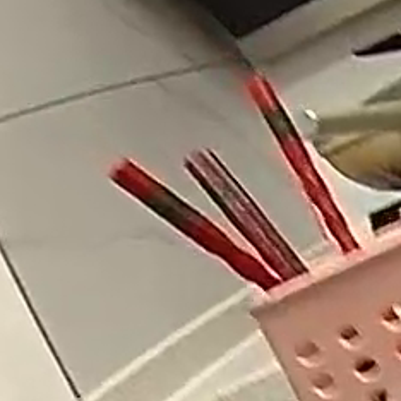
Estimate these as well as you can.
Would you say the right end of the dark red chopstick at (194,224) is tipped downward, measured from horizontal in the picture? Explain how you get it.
Ends: right (275,285); left (113,166)
Result: yes

